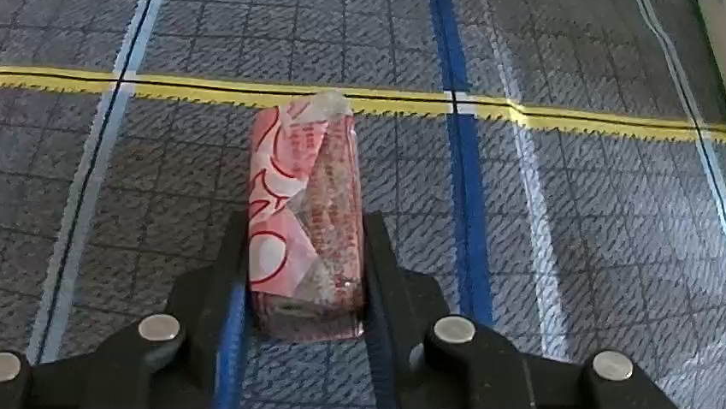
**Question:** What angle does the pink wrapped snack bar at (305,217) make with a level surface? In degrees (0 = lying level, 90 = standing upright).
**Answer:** 2 degrees

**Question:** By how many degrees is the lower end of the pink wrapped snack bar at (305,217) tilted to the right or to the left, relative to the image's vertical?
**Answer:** Right by 1 degree

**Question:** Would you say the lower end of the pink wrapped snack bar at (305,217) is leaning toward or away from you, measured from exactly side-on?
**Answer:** Toward

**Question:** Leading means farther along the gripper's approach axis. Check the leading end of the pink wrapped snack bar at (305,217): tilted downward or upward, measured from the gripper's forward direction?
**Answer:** Up

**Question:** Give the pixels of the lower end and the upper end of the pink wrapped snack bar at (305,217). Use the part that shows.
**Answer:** (307,341) and (302,92)

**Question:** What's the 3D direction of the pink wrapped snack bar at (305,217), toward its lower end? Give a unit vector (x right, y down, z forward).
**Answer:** [0.07, 0.92, -0.39]

